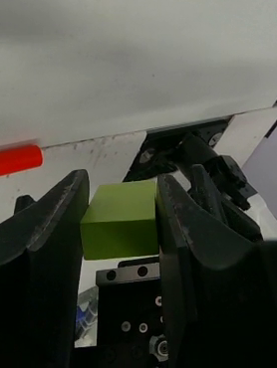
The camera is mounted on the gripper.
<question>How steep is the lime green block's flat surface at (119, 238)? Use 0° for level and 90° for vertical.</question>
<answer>50°</answer>
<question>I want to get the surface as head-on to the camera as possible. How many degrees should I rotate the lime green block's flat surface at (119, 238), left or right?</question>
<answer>turn it right by 3°</answer>
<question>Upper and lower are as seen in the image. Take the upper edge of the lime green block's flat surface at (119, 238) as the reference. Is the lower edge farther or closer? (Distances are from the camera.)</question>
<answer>farther</answer>
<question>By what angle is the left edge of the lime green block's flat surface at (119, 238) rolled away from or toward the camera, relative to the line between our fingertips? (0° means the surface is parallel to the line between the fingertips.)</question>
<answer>0°</answer>
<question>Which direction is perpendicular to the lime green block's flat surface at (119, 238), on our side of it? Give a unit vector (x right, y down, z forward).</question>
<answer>[0.00, 0.36, -0.93]</answer>
